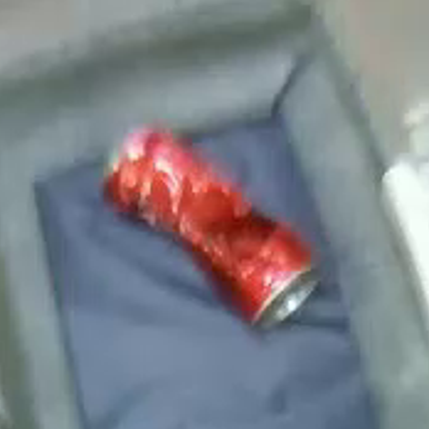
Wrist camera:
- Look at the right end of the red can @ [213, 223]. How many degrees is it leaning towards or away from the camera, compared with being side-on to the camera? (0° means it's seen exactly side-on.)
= 23° towards
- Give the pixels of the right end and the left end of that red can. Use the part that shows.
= [302, 304] and [121, 145]
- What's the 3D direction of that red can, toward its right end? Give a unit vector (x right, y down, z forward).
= [0.68, 0.61, -0.40]
